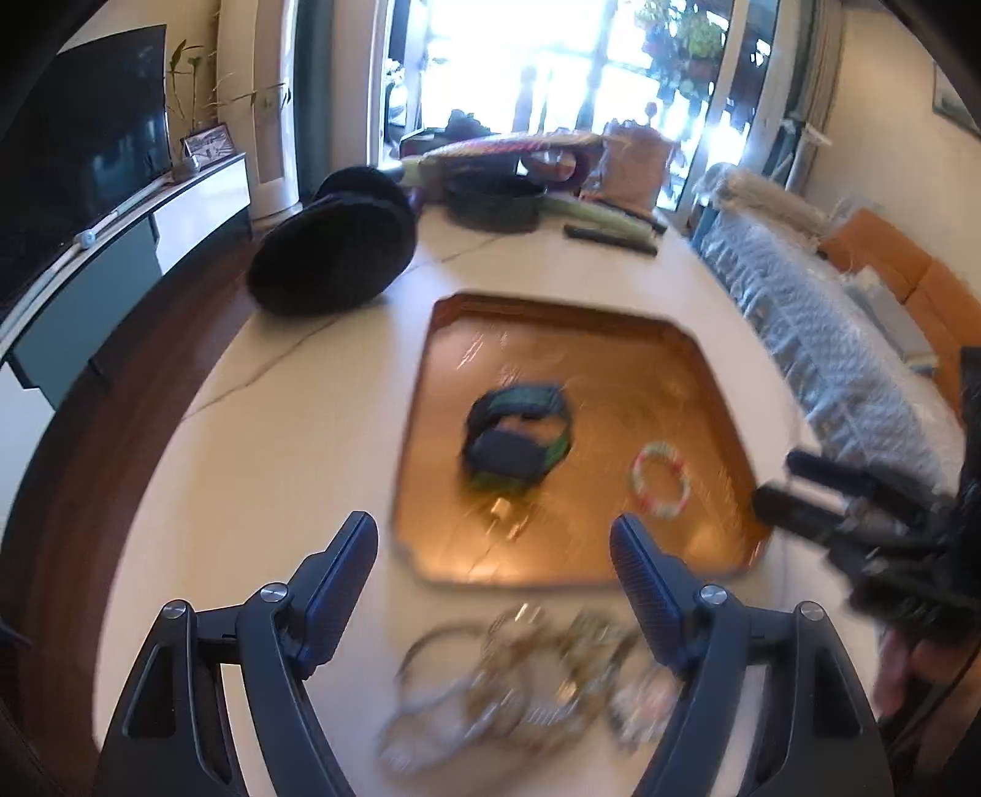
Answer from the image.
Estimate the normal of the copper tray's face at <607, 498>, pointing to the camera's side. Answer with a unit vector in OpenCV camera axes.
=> x=0.12, y=-0.67, z=-0.73
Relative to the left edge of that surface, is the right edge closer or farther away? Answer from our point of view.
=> Farther away.
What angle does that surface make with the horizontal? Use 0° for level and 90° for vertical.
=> 0°.
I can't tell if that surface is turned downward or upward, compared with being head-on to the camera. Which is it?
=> Upward.
